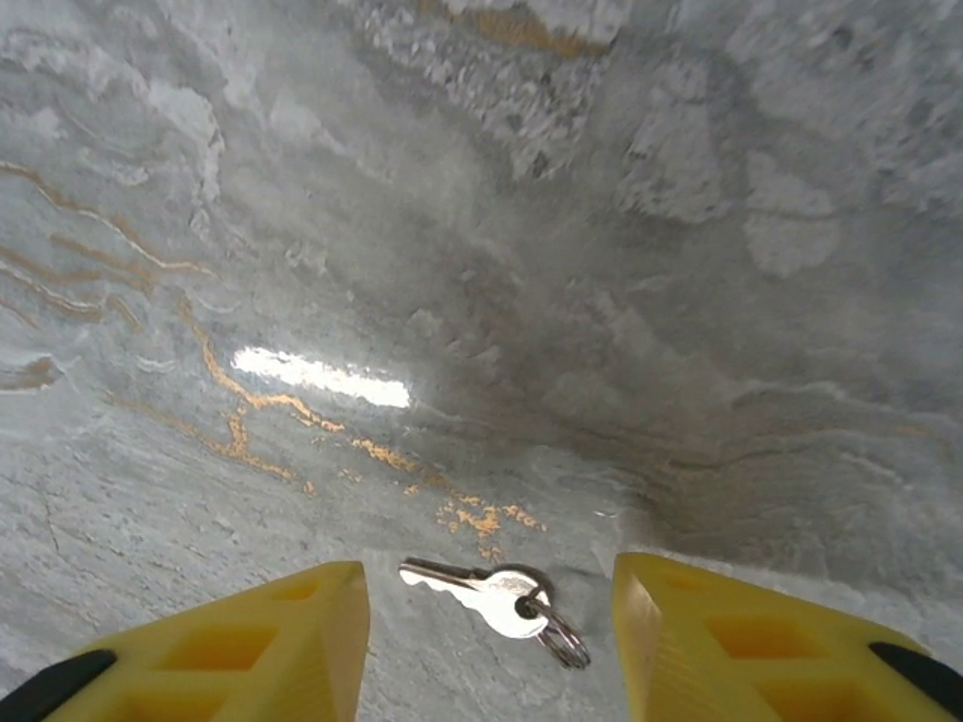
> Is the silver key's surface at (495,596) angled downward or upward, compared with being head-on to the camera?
down
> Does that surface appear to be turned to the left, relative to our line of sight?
yes
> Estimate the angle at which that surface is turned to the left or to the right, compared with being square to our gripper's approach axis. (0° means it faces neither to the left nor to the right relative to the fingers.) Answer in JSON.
{"direction": "left", "degrees": 14}
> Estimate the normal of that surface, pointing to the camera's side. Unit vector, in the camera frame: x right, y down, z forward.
x=-0.24, y=0.32, z=-0.92
